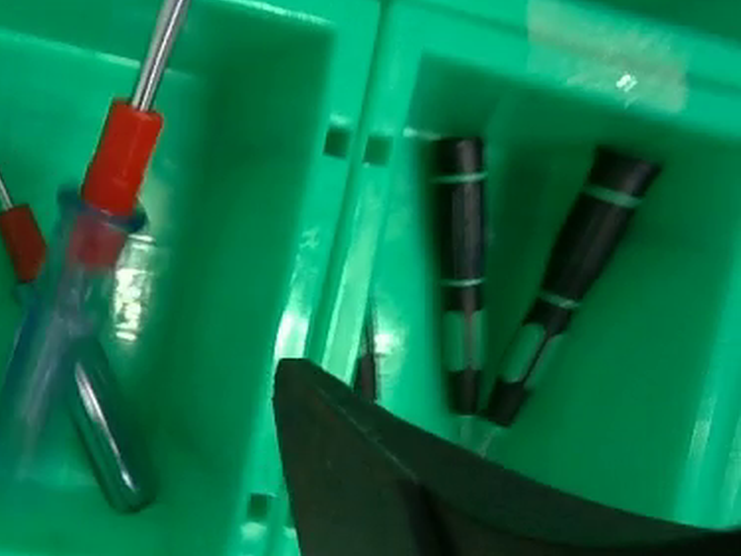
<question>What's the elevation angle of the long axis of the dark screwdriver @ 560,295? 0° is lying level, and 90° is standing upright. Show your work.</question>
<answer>Ends: upper 631,155; lower 493,424
Axis, lower to upper (right, down, forward): x=0.36, y=-0.90, z=-0.24
Up: x=0.44, y=0.08, z=-0.89
Result: 18 degrees</answer>
